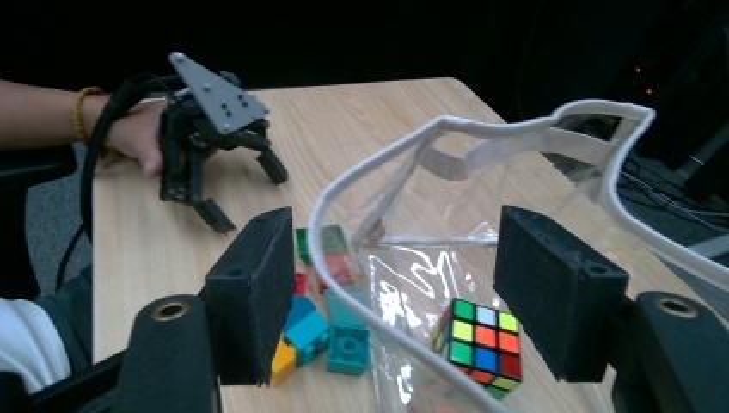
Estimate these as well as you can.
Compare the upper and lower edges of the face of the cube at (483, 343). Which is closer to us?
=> Lower
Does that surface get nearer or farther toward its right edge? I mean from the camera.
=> Farther
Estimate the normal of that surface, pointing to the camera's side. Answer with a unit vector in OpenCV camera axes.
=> (0.17, -0.68, -0.72)
